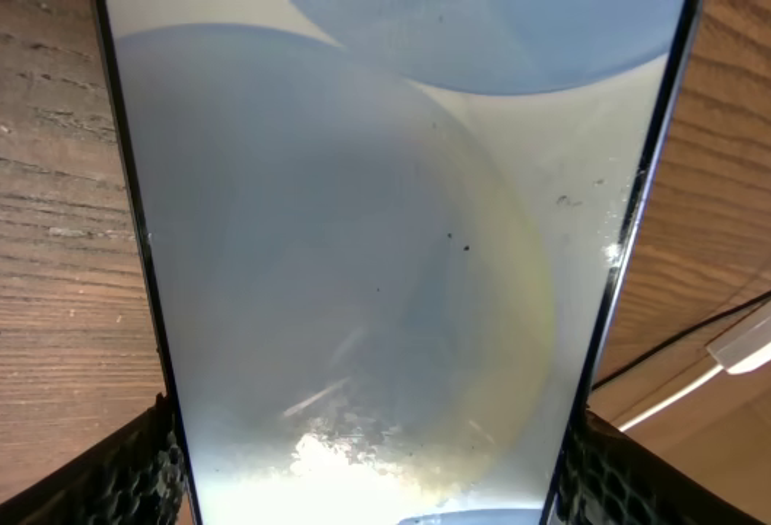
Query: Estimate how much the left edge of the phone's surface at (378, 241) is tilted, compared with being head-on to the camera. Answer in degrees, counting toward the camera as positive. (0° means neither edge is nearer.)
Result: -1
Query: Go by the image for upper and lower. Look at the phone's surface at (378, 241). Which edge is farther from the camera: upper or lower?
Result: lower
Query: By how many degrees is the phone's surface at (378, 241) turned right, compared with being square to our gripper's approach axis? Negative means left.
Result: -1
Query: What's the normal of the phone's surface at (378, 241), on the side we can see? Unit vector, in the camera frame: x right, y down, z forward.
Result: (0.00, 0.36, -0.93)
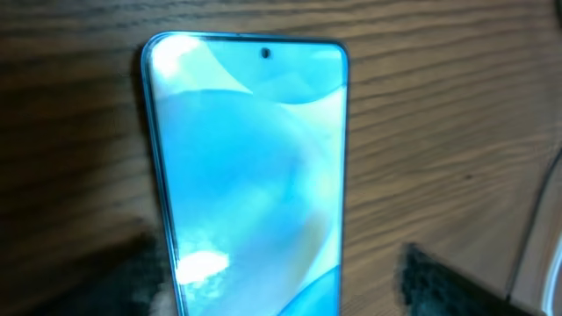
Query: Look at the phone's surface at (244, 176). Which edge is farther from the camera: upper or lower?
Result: lower
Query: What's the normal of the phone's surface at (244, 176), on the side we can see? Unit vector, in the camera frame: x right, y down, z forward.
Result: (0.50, 0.23, -0.83)
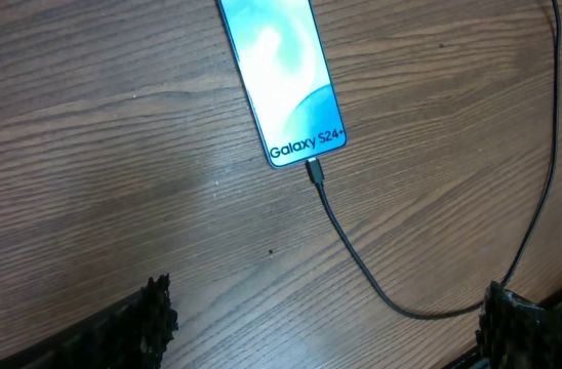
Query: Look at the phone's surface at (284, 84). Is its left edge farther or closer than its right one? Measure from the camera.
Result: closer
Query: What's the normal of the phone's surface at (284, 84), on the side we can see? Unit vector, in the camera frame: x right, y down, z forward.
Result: (0.22, 0.09, -0.97)
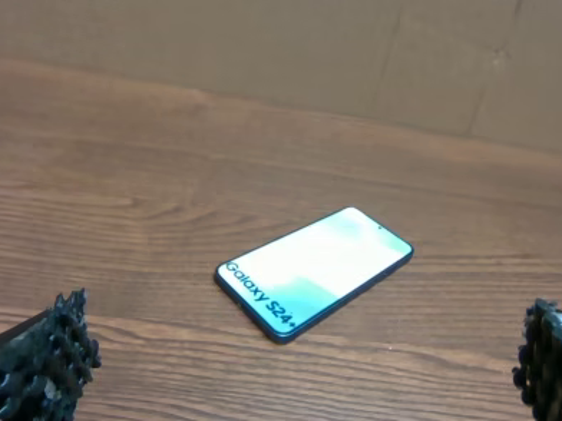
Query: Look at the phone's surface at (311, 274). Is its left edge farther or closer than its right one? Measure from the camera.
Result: closer
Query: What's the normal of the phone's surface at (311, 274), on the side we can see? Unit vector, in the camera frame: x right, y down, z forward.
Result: (0.17, -0.79, -0.59)
